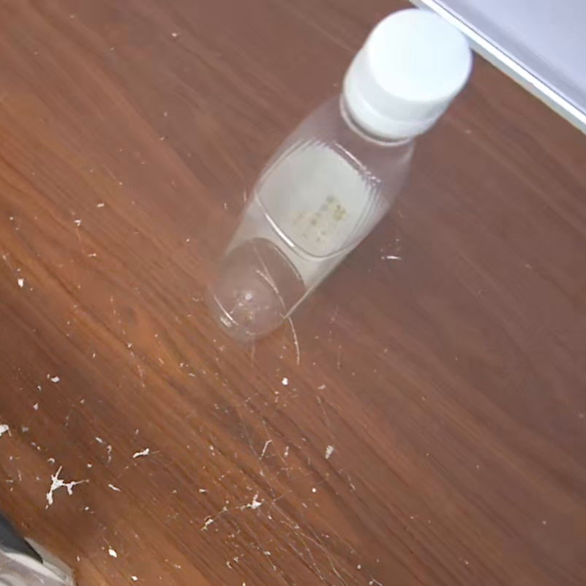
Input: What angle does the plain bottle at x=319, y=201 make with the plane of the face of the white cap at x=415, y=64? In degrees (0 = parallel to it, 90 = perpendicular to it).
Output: 72 degrees.
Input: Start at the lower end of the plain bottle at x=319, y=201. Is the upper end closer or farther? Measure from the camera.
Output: Closer.
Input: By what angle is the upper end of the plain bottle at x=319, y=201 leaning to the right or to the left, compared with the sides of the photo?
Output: 37 degrees right.
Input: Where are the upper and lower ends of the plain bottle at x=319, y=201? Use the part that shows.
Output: x=452, y=24 and x=223, y=329
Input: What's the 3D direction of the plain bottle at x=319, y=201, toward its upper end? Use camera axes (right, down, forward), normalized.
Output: x=0.44, y=-0.50, z=-0.75
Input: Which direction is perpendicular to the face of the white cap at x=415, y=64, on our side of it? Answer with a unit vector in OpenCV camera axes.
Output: x=0.27, y=-0.30, z=-0.91
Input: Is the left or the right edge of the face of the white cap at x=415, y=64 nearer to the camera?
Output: Left.
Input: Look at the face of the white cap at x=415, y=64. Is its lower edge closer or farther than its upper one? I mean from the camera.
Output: Closer.
